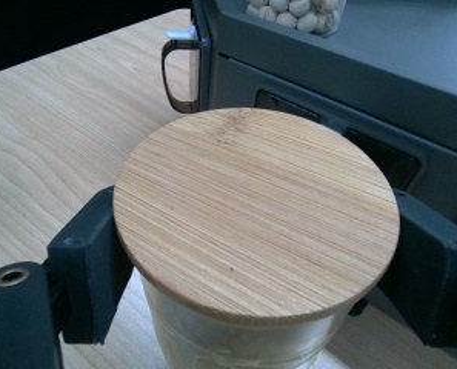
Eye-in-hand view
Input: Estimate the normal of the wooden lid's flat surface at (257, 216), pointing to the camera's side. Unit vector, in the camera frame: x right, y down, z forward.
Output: x=0.04, y=-0.67, z=-0.74
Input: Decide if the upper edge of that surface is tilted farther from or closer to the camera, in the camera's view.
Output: farther
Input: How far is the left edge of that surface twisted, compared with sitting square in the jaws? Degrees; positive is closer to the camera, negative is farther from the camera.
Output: 1
